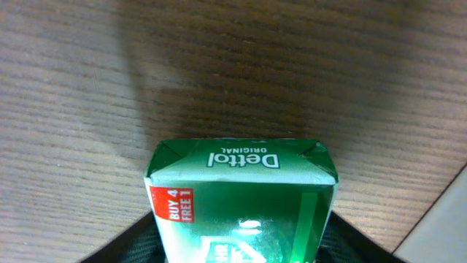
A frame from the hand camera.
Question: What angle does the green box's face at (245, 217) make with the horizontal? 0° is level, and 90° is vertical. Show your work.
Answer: Normal (right, down, forward): [-0.01, 0.39, -0.92]
Up: [0.00, 0.51, -0.86]
Result: 8 degrees

